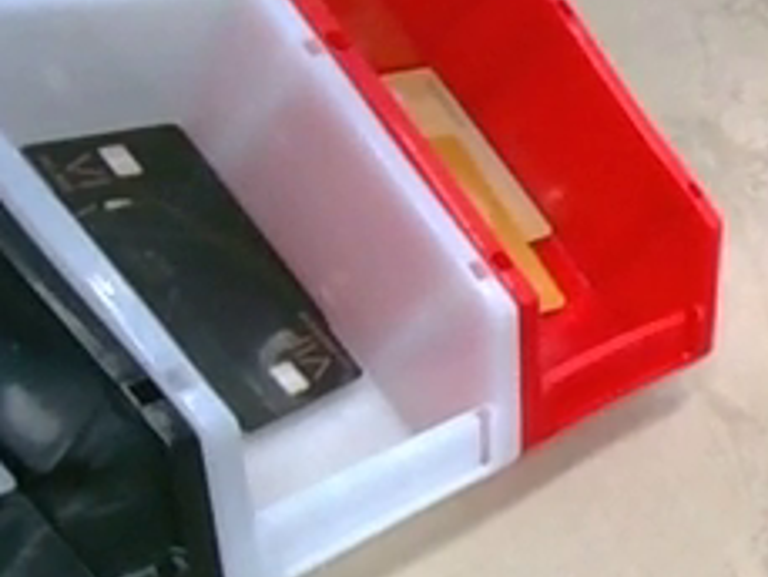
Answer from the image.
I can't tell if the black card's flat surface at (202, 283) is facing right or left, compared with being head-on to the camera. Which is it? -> Right
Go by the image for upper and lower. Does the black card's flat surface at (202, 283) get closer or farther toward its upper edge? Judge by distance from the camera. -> Farther
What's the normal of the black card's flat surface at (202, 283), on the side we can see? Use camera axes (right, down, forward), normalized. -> [0.40, -0.55, -0.73]
